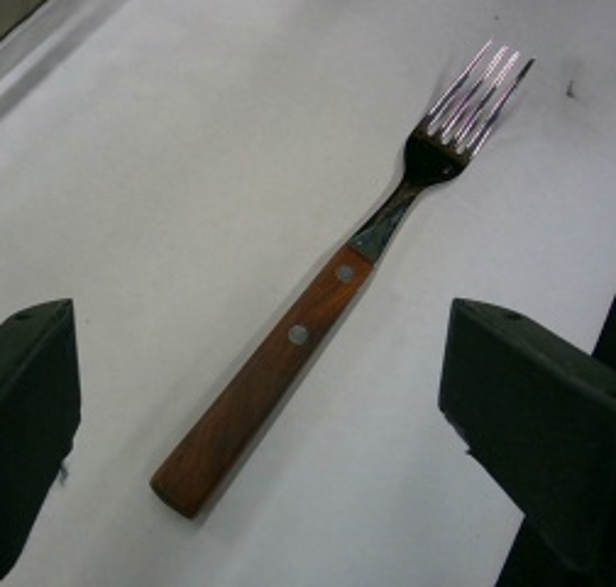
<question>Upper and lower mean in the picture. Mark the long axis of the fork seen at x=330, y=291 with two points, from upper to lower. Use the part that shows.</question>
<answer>x=511, y=48 and x=169, y=506</answer>
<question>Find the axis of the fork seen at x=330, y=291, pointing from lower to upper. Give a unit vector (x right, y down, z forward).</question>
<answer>x=0.53, y=-0.70, z=0.47</answer>
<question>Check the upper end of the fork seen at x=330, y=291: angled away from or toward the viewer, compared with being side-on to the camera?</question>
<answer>away</answer>
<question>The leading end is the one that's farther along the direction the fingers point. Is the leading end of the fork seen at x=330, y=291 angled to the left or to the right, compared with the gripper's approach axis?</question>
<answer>right</answer>
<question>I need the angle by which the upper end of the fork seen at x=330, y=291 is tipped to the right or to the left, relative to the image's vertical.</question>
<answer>right by 37°</answer>
